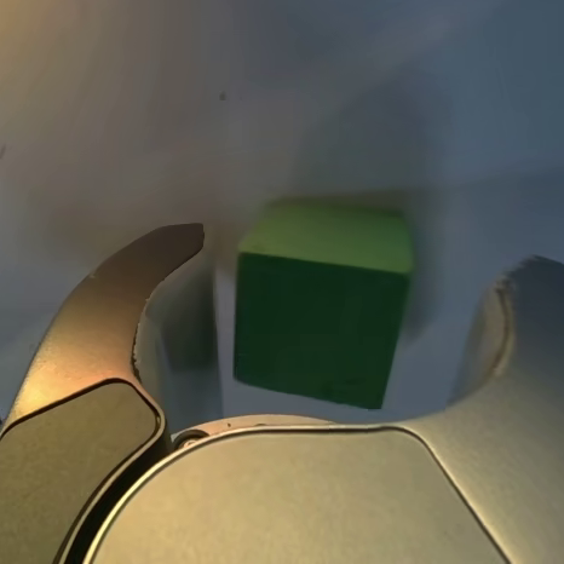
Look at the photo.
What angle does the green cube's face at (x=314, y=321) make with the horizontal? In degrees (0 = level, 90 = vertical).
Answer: 7 degrees
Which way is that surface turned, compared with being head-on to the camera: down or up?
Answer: Down
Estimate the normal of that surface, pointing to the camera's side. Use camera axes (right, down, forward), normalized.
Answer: (-0.18, 0.36, -0.92)
